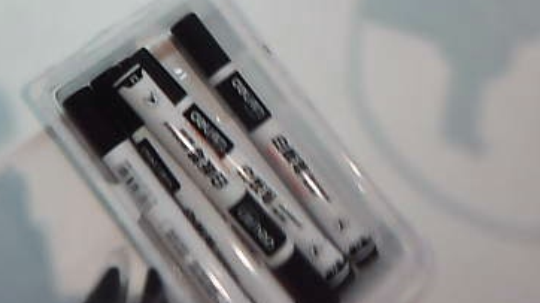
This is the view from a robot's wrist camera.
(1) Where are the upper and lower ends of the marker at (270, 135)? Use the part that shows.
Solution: (182, 18) and (366, 264)
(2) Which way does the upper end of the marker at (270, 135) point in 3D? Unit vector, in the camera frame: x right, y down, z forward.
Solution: x=-0.60, y=-0.80, z=-0.10
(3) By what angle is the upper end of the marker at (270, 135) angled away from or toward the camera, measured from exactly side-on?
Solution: 5 degrees toward
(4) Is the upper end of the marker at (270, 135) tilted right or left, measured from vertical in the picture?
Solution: left
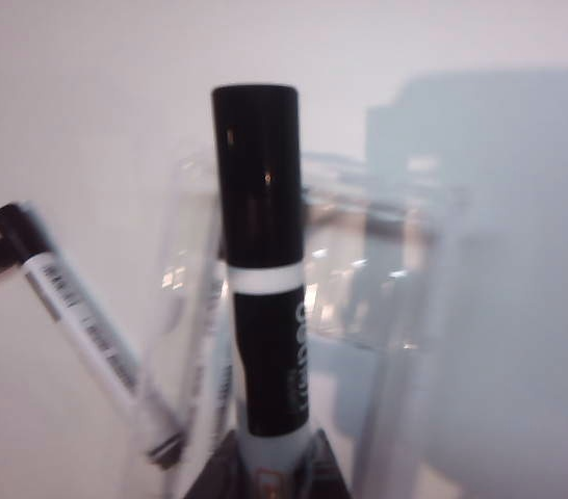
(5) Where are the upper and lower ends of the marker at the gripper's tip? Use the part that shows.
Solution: (257, 85) and (275, 497)
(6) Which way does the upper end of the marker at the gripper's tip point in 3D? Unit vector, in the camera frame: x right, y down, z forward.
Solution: x=-0.04, y=-0.99, z=-0.14
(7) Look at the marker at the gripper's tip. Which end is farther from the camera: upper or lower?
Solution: lower
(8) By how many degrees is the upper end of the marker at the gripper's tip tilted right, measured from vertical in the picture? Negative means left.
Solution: -3
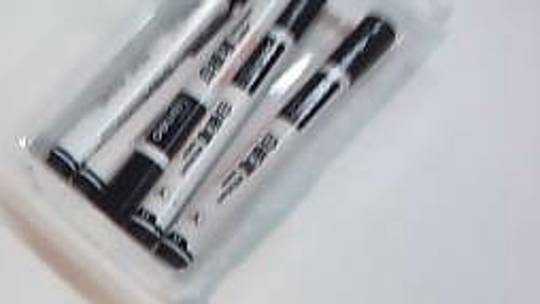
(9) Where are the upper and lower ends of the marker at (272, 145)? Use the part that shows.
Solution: (386, 20) and (166, 260)
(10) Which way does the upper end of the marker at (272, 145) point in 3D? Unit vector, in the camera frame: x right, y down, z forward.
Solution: x=0.61, y=-0.72, z=0.32
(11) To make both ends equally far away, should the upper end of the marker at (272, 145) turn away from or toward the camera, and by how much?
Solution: turn it 19 degrees toward the camera
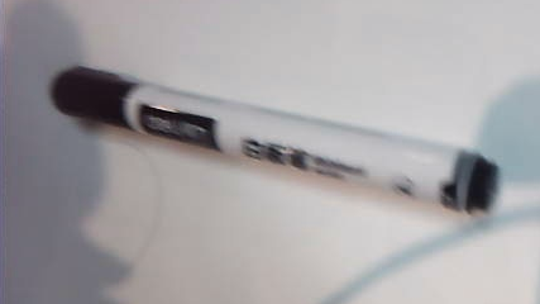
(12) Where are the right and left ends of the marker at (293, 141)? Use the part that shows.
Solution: (496, 189) and (52, 85)
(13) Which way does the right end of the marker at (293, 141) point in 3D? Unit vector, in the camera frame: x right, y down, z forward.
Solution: x=0.82, y=0.20, z=-0.53
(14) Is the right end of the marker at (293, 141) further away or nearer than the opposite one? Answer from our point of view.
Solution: nearer
